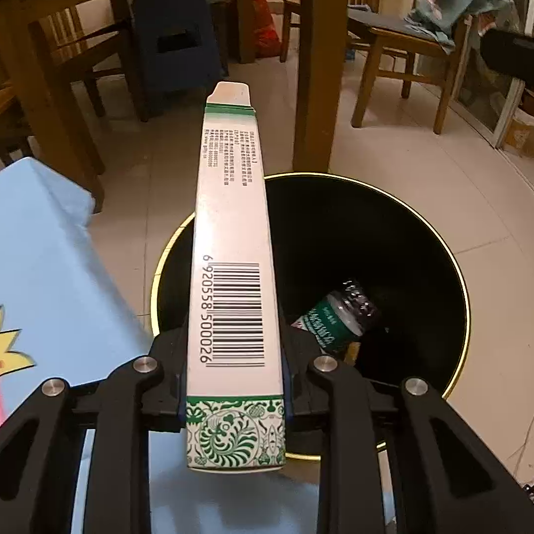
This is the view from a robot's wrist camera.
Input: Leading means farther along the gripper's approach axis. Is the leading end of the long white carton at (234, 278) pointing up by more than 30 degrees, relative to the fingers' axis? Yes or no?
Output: yes
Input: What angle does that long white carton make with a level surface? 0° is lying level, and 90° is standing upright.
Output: 8 degrees
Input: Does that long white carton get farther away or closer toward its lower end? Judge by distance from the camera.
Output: closer
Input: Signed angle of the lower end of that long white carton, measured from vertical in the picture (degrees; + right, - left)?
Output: 2
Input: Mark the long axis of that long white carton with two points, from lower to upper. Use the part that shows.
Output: (239, 473) and (228, 82)
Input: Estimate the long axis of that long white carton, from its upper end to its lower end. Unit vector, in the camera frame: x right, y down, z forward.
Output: x=0.08, y=0.89, z=-0.45
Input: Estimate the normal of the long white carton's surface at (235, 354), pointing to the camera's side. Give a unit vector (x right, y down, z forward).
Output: x=0.14, y=-0.47, z=-0.87
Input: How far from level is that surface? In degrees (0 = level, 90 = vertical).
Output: 9 degrees
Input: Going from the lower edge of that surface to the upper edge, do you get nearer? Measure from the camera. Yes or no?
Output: no
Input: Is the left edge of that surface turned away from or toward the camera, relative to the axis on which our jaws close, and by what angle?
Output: 1 degree toward
